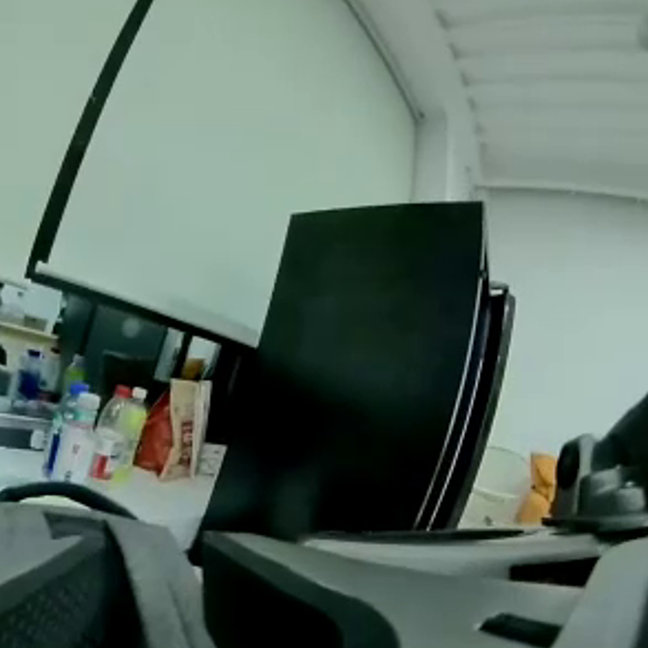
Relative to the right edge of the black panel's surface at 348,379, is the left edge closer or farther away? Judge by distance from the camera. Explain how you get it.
Normal (right, down, forward): (-0.39, -0.27, -0.88)
Result: Farther away
